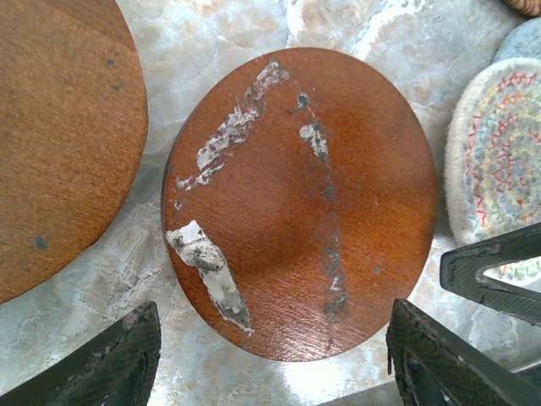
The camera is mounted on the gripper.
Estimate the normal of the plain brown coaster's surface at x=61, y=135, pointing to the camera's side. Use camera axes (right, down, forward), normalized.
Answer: [0.41, 0.08, -0.91]
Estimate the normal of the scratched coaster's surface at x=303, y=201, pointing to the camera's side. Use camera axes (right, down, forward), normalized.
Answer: [0.41, 0.07, -0.91]
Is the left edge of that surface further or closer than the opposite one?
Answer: Closer.
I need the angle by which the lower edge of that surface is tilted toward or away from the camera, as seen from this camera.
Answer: Away from the camera by 4°.
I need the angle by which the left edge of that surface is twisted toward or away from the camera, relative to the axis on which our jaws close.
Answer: Toward the camera by 25°.
